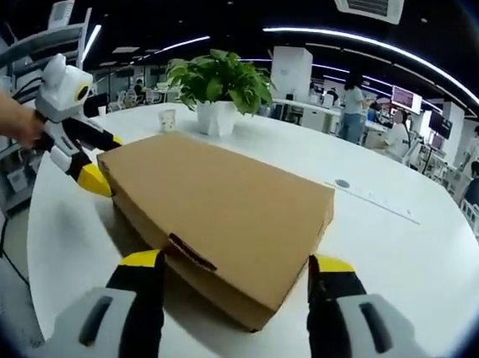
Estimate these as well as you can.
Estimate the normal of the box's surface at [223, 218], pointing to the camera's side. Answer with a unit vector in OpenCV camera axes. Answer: x=0.06, y=-0.85, z=-0.52
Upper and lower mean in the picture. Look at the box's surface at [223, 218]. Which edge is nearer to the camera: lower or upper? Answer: Lower.
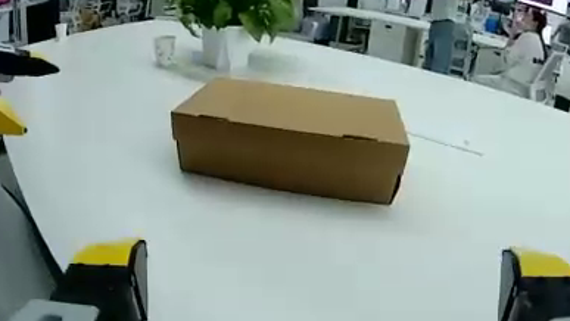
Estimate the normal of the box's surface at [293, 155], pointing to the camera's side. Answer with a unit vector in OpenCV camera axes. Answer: x=-0.20, y=0.53, z=-0.82
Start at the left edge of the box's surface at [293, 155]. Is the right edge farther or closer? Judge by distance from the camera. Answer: Closer.
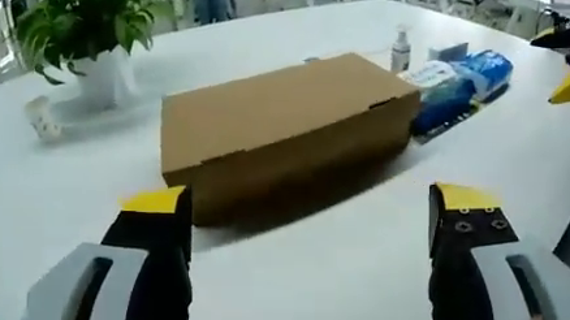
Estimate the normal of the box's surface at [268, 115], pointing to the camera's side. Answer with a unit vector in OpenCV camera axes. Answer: x=-0.10, y=-0.72, z=-0.68
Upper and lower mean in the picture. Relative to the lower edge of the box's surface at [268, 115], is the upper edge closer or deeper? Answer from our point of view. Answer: Deeper.
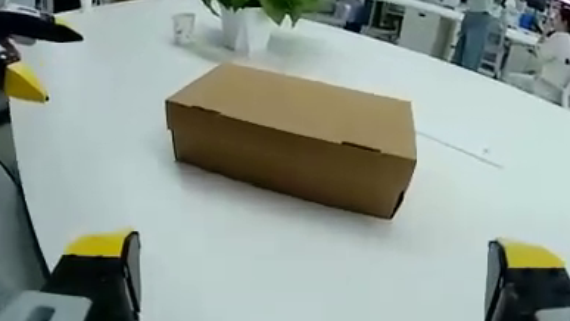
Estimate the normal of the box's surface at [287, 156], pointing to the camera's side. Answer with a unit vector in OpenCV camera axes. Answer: x=-0.32, y=0.56, z=-0.76
